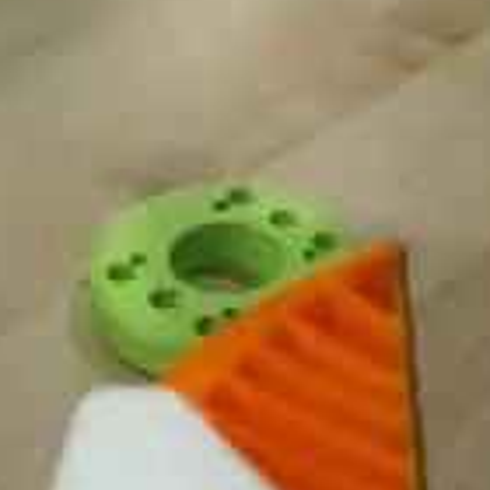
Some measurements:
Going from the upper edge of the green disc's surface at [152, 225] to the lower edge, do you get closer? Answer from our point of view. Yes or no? Yes
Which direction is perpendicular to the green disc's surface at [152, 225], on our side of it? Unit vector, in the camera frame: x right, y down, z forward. x=0.01, y=-0.79, z=-0.62
